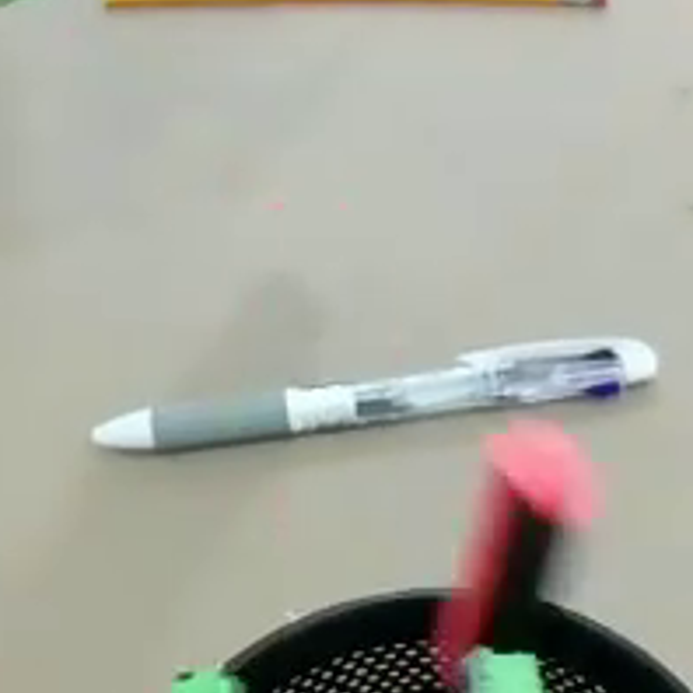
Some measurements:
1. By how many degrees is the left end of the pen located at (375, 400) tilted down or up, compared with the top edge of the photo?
9° down.
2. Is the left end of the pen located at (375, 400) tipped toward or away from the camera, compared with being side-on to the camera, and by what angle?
1° toward.
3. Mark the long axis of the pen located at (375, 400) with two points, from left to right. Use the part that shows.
(94, 446) and (656, 355)
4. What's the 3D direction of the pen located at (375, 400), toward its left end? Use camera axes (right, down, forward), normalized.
[-0.99, 0.16, 0.00]
